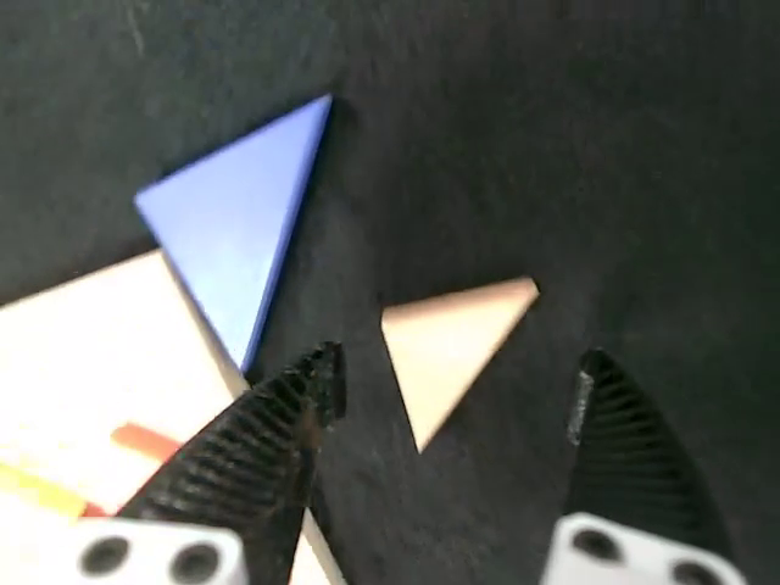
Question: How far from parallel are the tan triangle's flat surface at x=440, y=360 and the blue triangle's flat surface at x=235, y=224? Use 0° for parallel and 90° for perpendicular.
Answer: 2°

